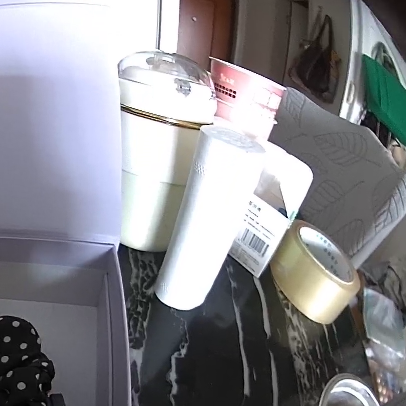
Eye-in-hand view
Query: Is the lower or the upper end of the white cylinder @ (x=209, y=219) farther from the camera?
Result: lower
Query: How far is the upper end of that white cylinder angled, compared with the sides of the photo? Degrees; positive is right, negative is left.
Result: 21
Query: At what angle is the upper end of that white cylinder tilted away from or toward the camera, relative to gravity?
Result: toward by 1°
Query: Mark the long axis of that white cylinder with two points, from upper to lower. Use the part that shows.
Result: (x=239, y=128) and (x=170, y=307)
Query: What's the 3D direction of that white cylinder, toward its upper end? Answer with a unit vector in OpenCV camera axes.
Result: x=0.33, y=-0.84, z=-0.43
